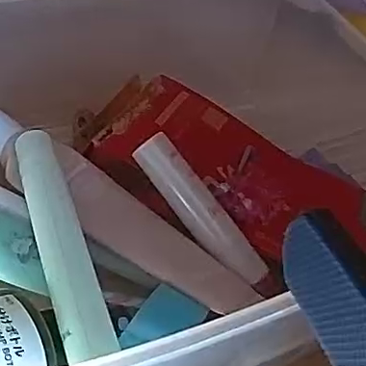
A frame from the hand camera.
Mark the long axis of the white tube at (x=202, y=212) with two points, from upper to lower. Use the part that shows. (x=143, y=142) and (x=260, y=283)
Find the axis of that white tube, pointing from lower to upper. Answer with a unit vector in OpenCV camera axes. (-0.64, -0.77, 0.02)
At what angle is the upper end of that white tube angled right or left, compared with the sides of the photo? 40° left
